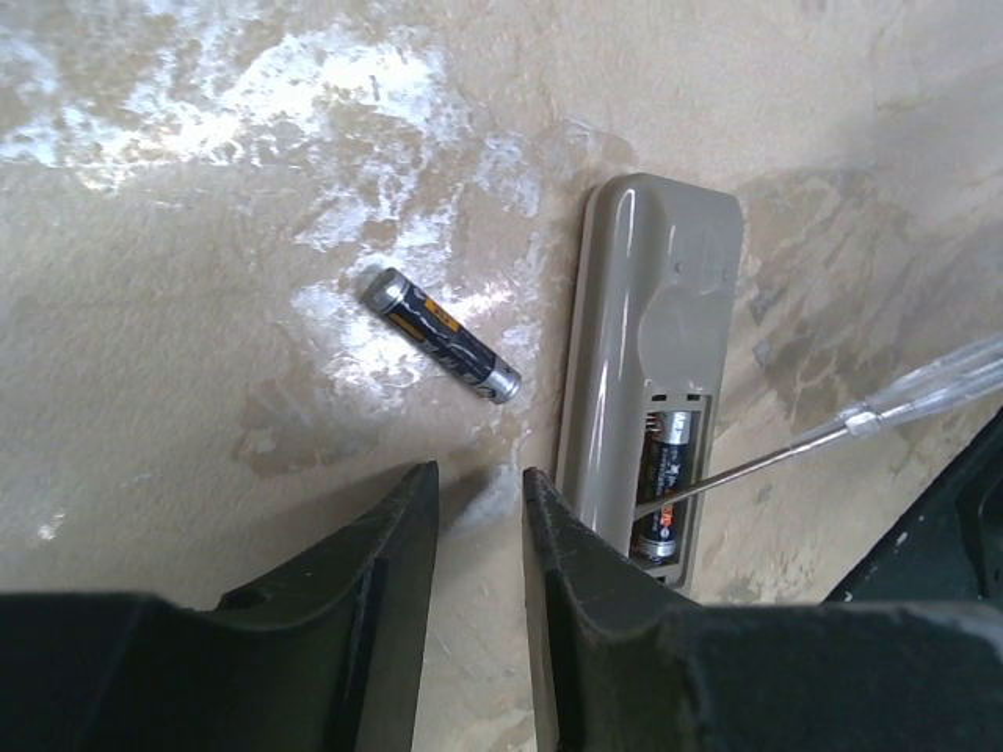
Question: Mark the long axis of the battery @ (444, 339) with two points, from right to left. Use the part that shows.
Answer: (512, 396) and (374, 279)

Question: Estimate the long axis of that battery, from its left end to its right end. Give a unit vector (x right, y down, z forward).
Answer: [0.66, 0.57, 0.50]

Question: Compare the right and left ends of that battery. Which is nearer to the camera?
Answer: The left end

